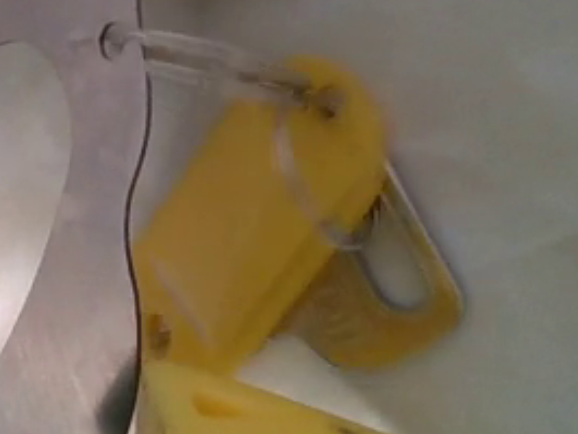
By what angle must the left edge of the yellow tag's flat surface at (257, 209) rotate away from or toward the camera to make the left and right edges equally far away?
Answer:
turn it 27° toward the camera
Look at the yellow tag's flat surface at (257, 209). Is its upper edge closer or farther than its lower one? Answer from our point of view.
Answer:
closer
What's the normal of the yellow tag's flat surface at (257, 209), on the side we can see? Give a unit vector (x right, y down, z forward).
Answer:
[-0.41, 0.15, -0.90]
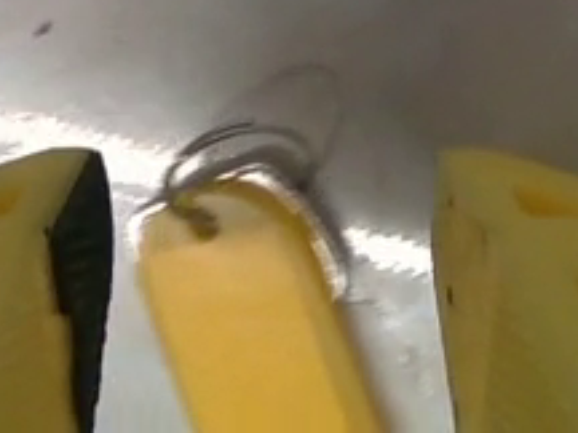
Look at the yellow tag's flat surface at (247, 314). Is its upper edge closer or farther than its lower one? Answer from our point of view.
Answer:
closer
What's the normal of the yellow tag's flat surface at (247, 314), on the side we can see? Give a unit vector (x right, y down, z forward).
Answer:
[-0.22, 0.39, -0.89]
